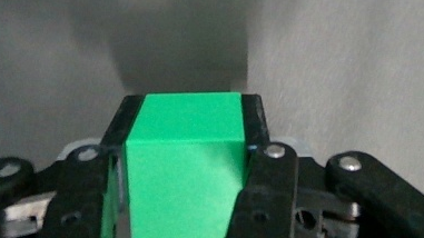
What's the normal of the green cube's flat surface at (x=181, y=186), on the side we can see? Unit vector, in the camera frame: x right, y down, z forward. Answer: (0.00, 0.43, -0.90)
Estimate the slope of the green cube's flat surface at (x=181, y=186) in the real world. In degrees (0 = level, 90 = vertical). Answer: 7 degrees
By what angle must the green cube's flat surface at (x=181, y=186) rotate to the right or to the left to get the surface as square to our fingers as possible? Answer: turn it 1 degree left
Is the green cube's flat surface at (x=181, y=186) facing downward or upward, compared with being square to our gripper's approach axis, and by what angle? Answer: 2 degrees down
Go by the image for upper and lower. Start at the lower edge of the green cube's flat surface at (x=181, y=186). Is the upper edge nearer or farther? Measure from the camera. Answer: nearer
